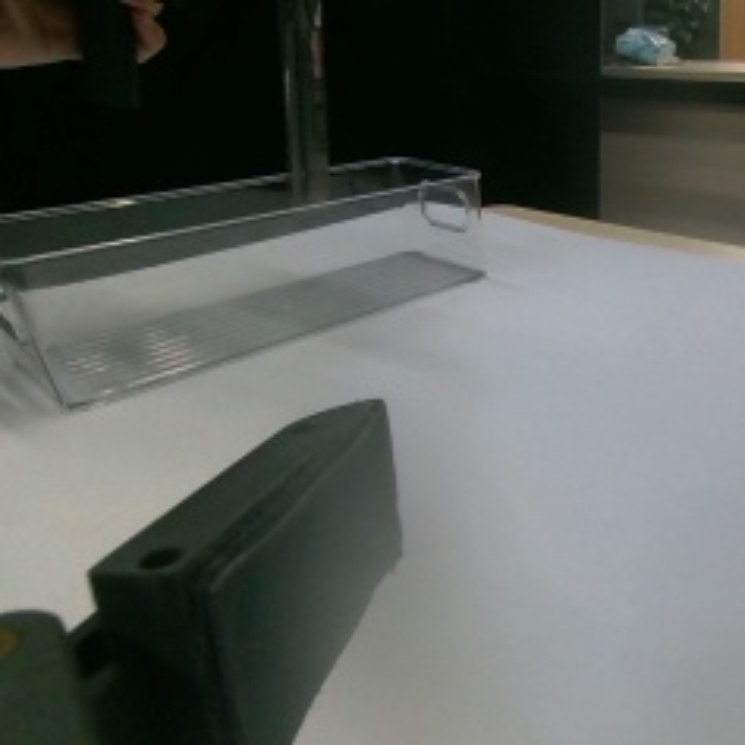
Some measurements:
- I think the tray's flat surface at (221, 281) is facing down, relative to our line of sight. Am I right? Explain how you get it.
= Normal (right, down, forward): [0.52, 0.28, -0.81]
Result: yep
